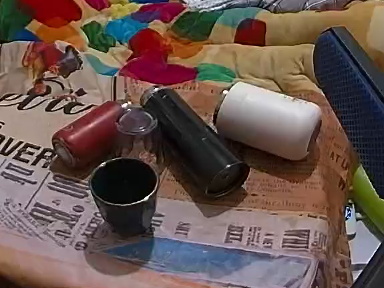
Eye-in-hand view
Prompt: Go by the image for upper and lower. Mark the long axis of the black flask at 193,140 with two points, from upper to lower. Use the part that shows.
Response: 155,86 and 231,193

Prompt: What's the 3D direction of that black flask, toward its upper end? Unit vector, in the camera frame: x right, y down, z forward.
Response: (-0.45, -0.67, 0.60)

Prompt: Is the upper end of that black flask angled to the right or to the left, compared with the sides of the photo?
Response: left

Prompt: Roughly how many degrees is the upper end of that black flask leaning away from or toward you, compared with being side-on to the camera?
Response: 38 degrees away

